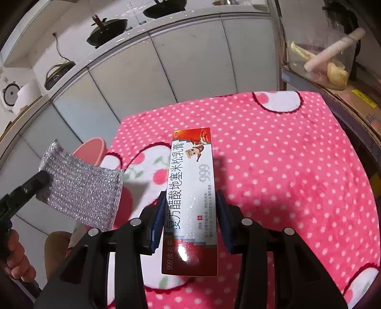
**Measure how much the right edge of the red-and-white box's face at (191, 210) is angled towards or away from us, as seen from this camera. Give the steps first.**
Normal (right, down, forward): (-0.15, -0.58, -0.80)
Result: towards us by 9 deg

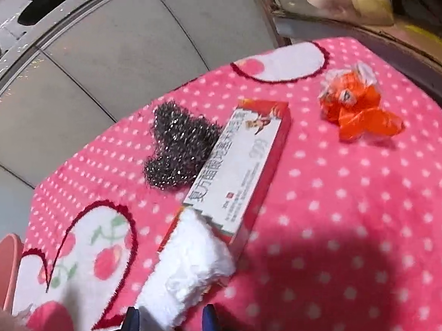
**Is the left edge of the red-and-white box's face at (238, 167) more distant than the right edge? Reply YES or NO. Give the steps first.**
Normal (right, down, forward): (-0.30, -0.63, -0.72)
Result: YES

